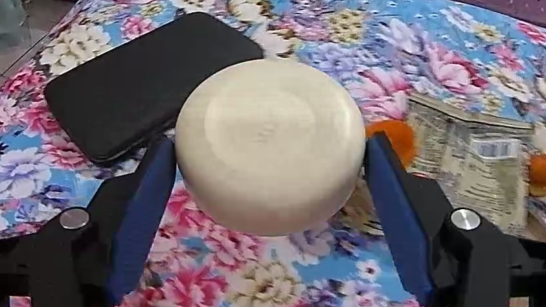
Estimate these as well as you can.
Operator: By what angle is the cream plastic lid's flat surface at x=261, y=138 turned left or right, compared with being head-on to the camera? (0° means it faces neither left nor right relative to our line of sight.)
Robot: Left by 1°
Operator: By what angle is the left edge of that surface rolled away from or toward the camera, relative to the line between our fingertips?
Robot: Away by 1°
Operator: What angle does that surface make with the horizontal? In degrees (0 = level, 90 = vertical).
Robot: 16°
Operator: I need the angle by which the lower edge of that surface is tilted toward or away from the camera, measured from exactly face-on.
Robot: Toward by 27°
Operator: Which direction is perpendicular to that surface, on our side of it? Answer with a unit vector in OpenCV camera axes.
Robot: x=0.00, y=-0.42, z=-0.91
